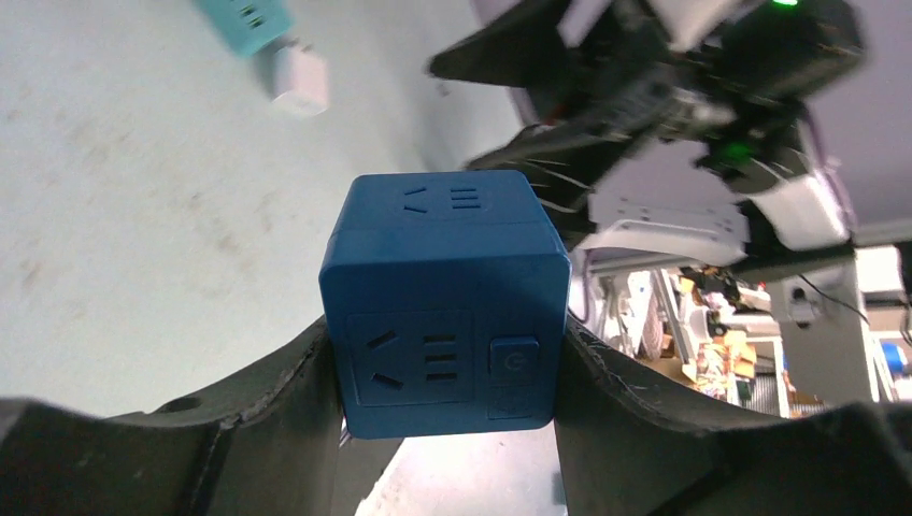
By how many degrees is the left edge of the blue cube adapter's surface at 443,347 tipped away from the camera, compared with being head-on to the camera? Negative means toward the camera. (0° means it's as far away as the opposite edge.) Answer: -3
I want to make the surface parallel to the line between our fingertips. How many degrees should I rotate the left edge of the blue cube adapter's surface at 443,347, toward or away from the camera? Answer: turn it away from the camera by 4 degrees
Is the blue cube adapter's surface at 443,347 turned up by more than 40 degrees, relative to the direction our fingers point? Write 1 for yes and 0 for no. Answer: 0
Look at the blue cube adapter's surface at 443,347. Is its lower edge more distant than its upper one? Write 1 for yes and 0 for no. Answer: 1
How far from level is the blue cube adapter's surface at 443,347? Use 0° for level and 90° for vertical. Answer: 58 degrees
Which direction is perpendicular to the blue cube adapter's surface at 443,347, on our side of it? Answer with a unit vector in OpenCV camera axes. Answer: (0.06, 0.42, -0.91)
